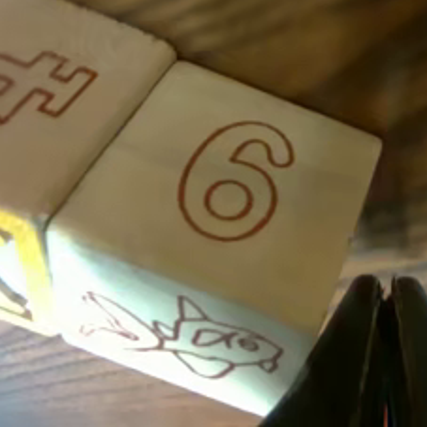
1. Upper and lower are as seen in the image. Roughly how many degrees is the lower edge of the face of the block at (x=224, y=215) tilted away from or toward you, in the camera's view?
22 degrees toward me
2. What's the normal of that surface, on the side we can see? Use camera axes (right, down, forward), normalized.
x=-0.06, y=-0.38, z=-0.92
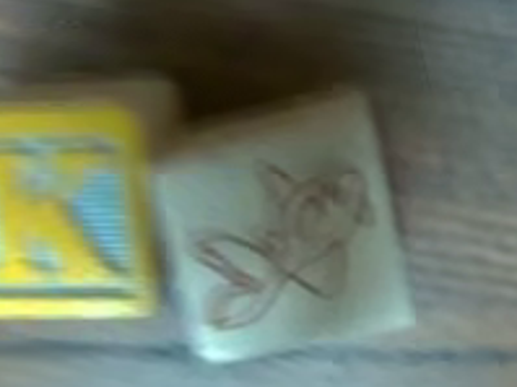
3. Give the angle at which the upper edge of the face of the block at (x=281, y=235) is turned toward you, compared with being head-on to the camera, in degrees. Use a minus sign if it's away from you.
17
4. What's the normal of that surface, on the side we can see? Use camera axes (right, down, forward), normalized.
x=-0.07, y=0.24, z=-0.97
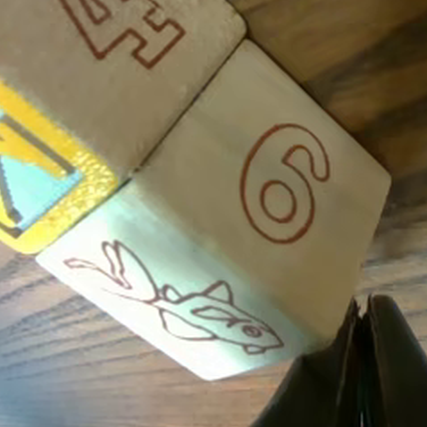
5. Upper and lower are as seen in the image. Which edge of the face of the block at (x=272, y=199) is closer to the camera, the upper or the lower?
the lower edge
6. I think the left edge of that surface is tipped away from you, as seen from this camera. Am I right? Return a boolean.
false
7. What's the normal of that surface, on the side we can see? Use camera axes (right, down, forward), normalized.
x=0.48, y=-0.25, z=-0.84
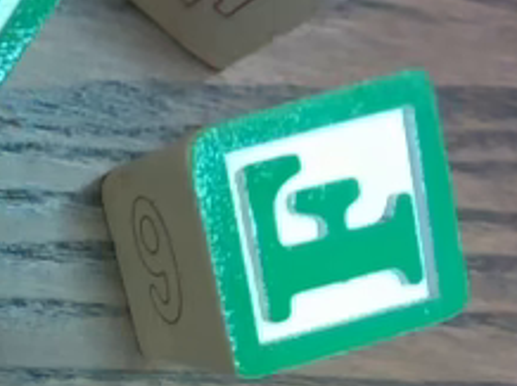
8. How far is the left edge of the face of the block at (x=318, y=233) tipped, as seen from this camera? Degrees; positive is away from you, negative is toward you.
-32
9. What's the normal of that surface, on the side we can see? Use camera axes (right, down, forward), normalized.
x=0.47, y=-0.12, z=-0.87
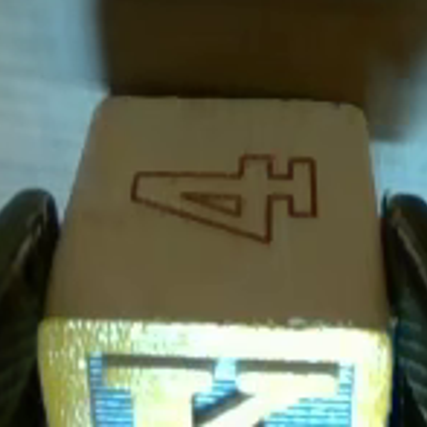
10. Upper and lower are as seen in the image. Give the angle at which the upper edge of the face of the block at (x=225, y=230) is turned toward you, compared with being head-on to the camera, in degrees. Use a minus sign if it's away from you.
-46
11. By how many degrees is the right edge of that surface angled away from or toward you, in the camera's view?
1 degree toward me
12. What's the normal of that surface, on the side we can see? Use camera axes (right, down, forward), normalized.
x=-0.02, y=-0.73, z=-0.68
